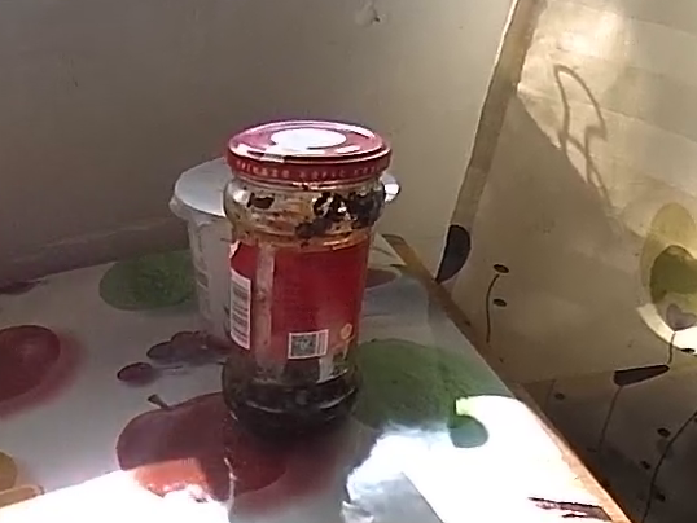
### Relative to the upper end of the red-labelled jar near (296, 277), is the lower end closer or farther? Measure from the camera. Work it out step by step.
Ends: lower (292, 436); upper (307, 119)
Axis, upper to lower (right, down, forward): [-0.06, 0.92, 0.39]
Result: farther

